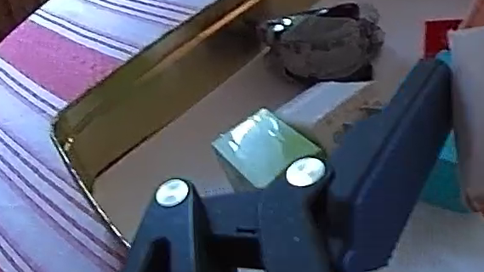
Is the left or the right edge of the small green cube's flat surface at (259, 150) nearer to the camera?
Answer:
right
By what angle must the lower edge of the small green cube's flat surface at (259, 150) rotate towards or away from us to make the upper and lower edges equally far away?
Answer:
turn it 46 deg away from us
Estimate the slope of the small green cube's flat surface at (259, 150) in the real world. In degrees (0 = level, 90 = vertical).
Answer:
4 deg
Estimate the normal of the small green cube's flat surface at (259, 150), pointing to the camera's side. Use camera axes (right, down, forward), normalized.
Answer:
x=-0.25, y=-0.72, z=-0.65
